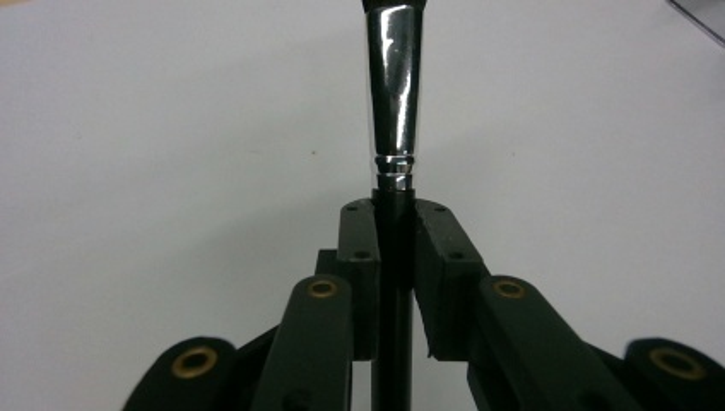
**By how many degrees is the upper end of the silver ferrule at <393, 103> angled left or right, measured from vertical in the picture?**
right by 1 deg

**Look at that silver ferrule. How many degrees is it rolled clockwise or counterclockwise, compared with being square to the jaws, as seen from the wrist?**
0 deg

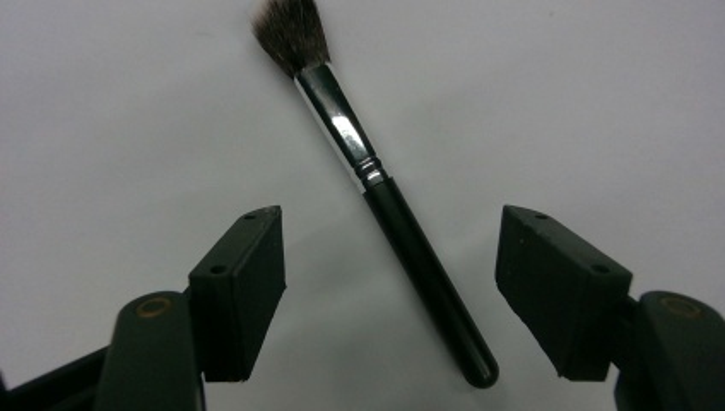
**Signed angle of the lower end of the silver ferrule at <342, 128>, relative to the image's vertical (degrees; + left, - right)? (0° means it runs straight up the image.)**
-30

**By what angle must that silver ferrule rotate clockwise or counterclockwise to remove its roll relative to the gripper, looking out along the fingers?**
turn it clockwise by 32 deg

